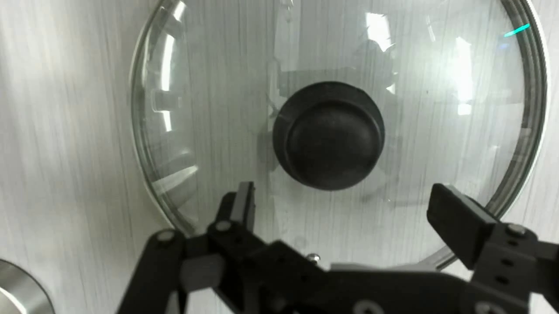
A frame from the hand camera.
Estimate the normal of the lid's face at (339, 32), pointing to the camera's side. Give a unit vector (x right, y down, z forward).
x=-0.10, y=0.26, z=-0.96
